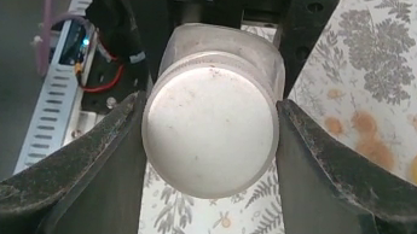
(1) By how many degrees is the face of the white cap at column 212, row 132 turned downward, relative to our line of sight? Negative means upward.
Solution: 17
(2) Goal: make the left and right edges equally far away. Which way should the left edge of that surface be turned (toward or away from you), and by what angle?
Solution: turn it 4° toward me
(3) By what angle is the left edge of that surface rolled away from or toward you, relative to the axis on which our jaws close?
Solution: 3° away
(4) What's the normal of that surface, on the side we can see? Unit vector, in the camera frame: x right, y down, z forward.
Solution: [-0.07, 0.26, -0.96]
